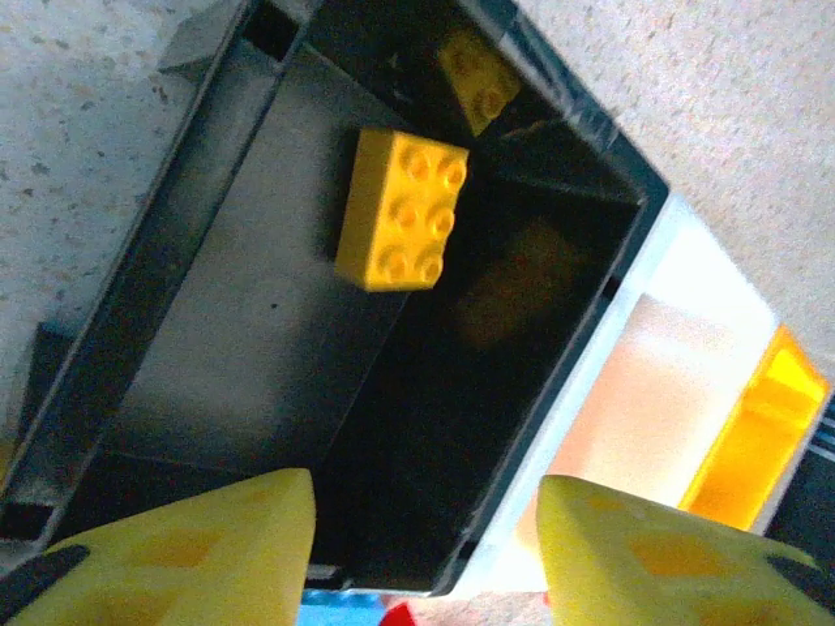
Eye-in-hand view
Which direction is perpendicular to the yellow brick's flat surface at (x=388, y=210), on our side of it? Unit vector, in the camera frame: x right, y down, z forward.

[0.51, 0.35, -0.79]

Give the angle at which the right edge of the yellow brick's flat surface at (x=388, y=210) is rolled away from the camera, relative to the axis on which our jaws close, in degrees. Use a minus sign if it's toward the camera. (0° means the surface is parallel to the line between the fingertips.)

32

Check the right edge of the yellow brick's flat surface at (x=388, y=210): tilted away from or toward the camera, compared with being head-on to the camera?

Away from the camera.

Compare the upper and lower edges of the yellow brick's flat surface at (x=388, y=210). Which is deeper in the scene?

The lower edge.

